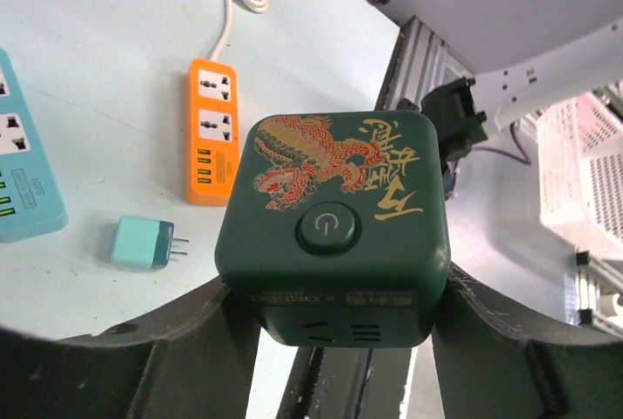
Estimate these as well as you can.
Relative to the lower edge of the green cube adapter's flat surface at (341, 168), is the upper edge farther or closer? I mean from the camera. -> Farther.
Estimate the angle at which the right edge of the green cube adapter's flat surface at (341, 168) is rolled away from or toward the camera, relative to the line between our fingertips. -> Toward by 4 degrees.
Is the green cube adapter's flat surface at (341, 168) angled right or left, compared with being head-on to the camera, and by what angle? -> Left by 7 degrees.
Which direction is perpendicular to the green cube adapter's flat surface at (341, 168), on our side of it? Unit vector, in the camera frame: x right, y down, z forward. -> x=-0.16, y=-0.56, z=-0.81
